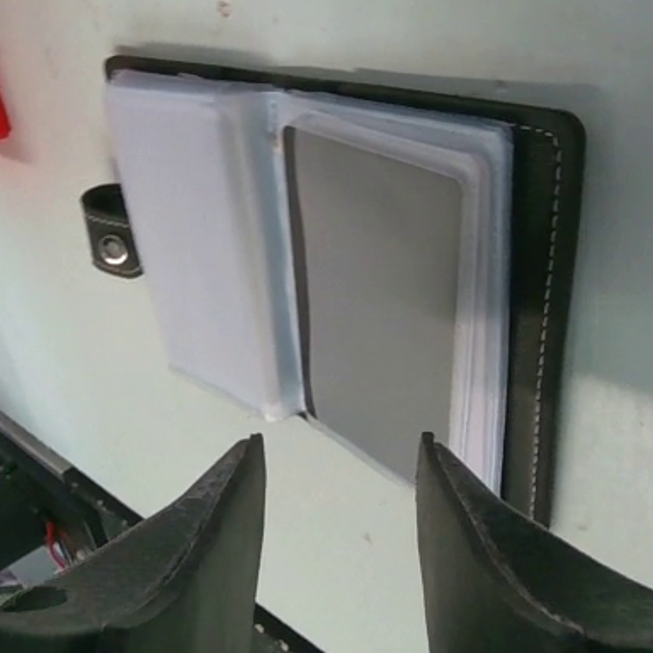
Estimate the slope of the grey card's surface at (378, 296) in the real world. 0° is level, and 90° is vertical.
0°
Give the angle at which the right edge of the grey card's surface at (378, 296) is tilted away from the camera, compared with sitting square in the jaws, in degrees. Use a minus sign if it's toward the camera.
-44
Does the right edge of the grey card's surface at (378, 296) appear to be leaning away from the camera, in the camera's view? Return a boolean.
false
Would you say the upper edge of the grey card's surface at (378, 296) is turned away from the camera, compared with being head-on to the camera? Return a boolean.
false
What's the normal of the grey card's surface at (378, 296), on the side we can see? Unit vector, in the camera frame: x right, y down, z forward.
[-0.71, 0.39, -0.58]
